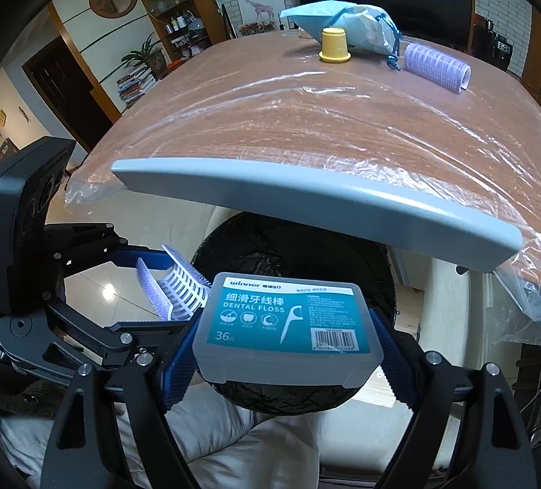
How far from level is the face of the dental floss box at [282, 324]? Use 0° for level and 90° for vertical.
34°
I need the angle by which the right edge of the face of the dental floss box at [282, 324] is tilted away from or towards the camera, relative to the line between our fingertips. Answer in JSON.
{"direction": "away", "degrees": 6}
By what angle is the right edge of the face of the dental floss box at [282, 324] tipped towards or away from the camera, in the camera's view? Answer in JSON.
{"direction": "away", "degrees": 6}
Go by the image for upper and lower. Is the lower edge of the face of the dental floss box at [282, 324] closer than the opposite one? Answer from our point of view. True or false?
true
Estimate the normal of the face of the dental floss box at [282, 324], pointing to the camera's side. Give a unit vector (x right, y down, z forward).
(0.06, -0.83, -0.56)
